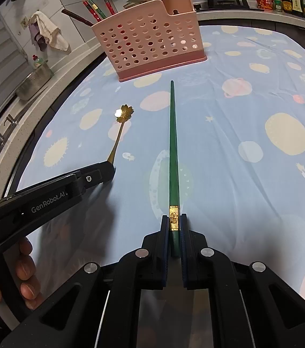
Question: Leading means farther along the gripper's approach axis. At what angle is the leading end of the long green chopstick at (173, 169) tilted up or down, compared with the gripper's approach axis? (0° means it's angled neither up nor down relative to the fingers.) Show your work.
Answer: Ends: upper (172, 80); lower (175, 257)
Axis, lower to upper (right, down, forward): [0.05, -0.85, 0.52]
Fingers: [0.13, -0.22, 0.97]
Result: 46 degrees up

